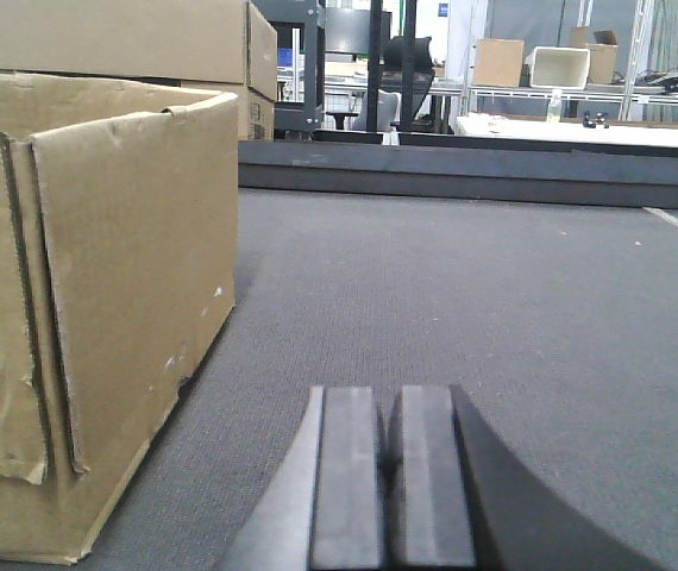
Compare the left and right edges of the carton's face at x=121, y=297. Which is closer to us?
left
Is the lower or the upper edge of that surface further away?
lower
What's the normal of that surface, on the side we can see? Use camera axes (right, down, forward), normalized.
x=0.99, y=0.10, z=-0.05
